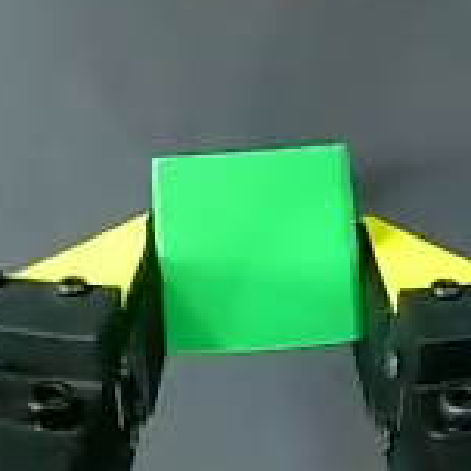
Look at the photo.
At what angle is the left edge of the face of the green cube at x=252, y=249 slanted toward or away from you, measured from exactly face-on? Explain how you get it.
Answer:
Normal (right, down, forward): (-0.08, 0.13, -0.99)
Result: away from me by 3 degrees
